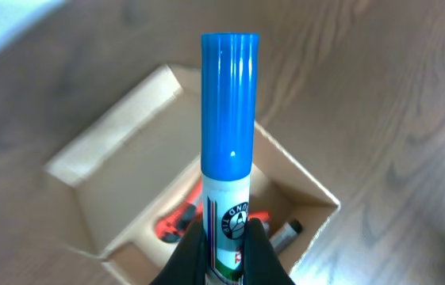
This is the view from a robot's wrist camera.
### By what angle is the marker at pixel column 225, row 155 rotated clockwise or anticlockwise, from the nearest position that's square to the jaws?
0°

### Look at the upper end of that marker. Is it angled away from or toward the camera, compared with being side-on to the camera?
Toward

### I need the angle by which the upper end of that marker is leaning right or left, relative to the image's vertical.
1° right

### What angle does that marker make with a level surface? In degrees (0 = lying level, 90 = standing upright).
28°

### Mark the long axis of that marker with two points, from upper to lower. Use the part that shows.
column 229, row 33 and column 222, row 283

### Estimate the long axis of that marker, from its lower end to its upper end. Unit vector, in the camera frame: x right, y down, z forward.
[0.02, -0.96, -0.27]

